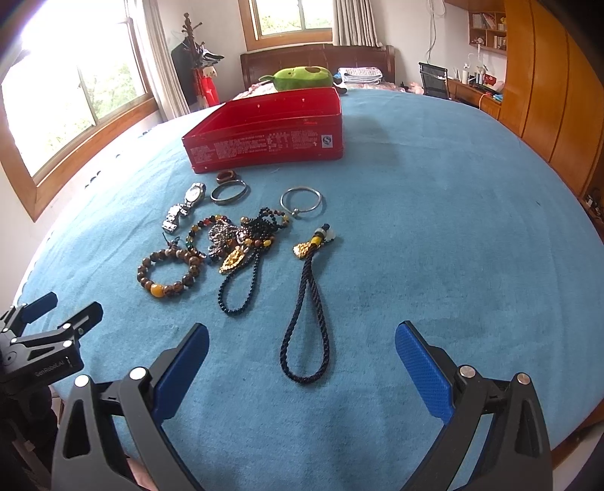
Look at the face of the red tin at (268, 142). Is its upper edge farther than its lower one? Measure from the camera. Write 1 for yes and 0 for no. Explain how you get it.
Normal (right, down, forward): [-0.09, 0.73, -0.68]
Result: 0
